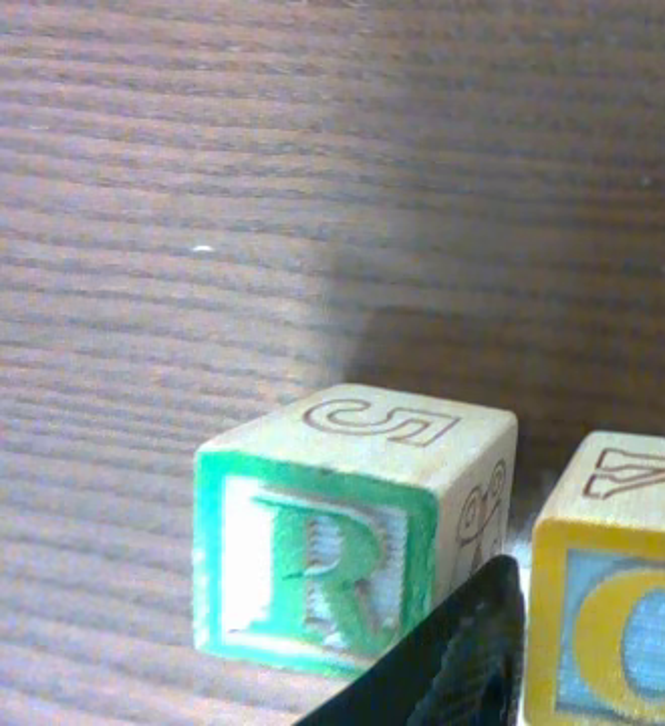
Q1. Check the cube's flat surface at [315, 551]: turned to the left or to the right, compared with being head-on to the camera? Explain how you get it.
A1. Normal (right, down, forward): [-0.49, 0.21, -0.85]
Result: To the left

